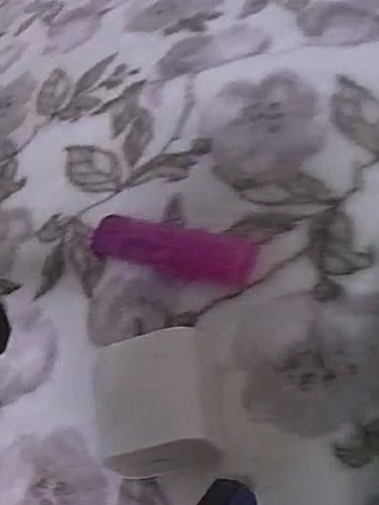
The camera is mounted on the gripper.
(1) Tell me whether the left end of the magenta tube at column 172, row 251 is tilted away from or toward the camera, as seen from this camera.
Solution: away
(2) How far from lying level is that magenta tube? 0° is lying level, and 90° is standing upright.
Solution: 2°
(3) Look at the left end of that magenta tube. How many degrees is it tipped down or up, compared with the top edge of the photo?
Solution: 14° up
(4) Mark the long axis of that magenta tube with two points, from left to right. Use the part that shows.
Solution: column 91, row 231 and column 255, row 271
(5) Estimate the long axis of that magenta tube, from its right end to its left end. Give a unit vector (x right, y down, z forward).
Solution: x=-0.82, y=-0.20, z=0.53
